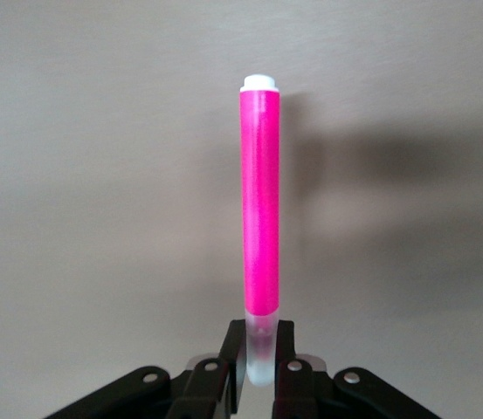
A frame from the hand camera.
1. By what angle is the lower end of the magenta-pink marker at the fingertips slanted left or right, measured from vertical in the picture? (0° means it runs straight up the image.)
right by 1 deg
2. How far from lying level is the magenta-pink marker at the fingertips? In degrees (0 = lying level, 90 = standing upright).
6 deg
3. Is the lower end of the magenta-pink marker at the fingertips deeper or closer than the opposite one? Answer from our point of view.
deeper
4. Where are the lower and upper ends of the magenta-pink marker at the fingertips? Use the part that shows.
x=262, y=385 and x=258, y=74
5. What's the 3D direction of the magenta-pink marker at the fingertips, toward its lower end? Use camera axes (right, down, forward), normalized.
[0.03, 0.96, 0.26]
